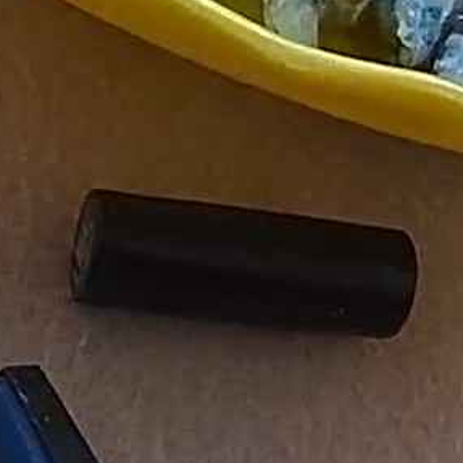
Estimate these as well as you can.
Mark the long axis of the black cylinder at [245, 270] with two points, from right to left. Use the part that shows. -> [417, 290] and [71, 248]
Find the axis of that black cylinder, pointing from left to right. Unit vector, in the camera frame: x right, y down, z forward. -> (0.95, 0.12, 0.30)
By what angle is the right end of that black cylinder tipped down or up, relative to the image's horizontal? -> 7 degrees down
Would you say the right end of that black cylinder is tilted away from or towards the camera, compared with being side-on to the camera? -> away from the camera
